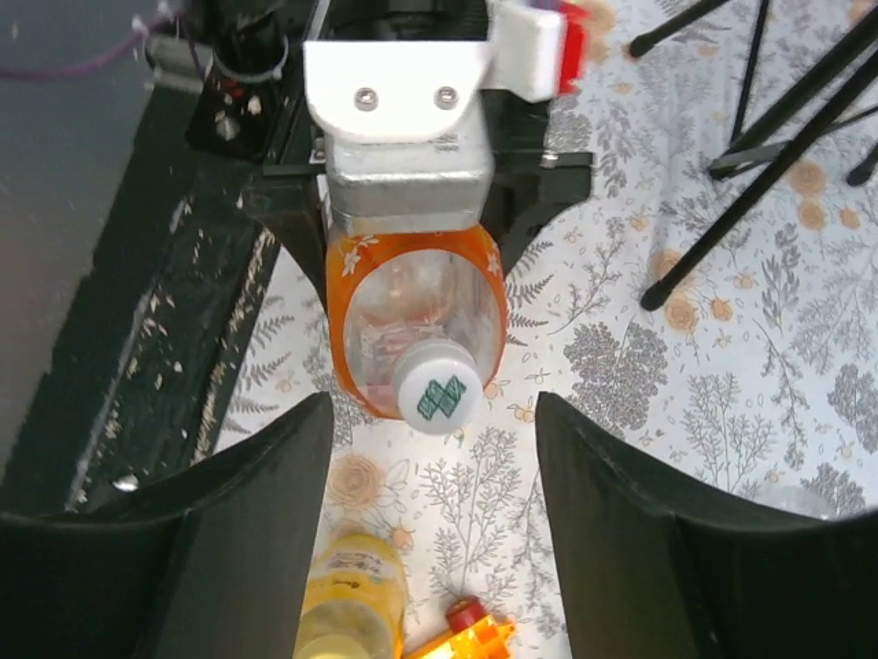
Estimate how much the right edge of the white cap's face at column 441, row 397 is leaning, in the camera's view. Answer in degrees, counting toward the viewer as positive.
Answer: -6
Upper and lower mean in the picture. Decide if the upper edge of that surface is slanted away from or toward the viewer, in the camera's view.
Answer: Toward.
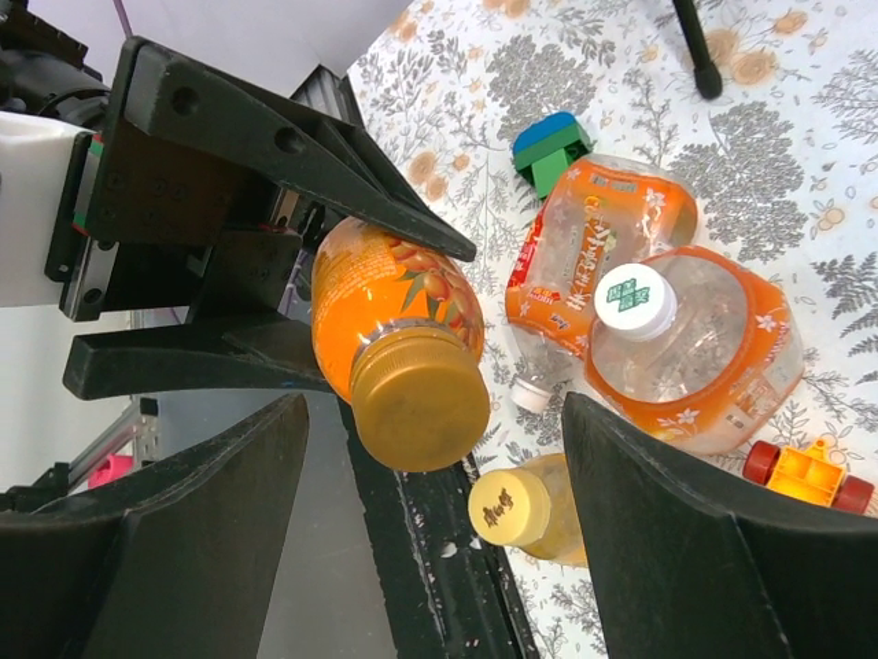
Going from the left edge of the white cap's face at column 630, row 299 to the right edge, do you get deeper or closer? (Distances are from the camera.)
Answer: Closer.
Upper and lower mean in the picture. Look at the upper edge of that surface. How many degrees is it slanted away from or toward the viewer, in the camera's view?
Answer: 18 degrees away.
